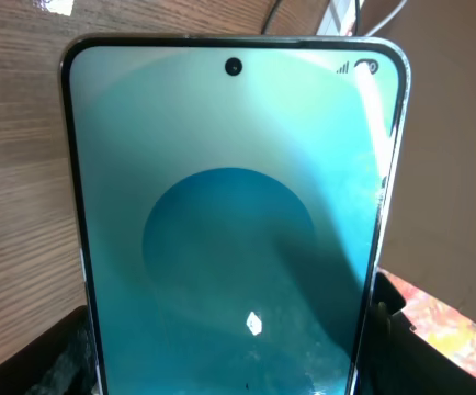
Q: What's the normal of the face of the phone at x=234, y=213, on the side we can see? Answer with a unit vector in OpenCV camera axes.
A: (0.02, 0.30, -0.95)
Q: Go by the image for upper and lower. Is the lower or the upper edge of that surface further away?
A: the lower edge
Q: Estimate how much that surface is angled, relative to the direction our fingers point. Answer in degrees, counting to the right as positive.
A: 0
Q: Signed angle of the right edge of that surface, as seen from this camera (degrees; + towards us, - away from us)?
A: -1
